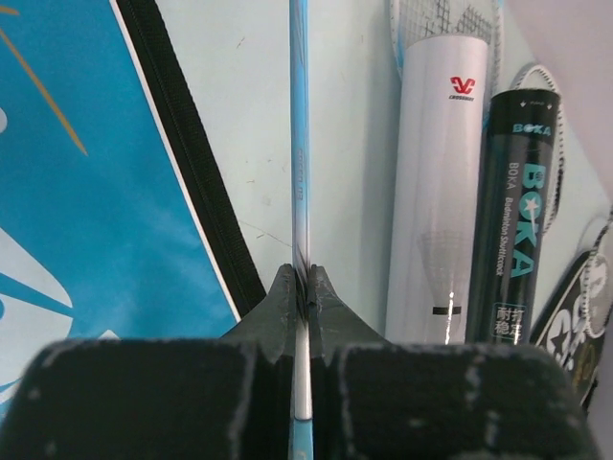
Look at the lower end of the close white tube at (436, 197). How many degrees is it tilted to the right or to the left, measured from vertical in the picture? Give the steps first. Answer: Ends: lower (422, 346); upper (450, 35)
Result: To the left by 5 deg
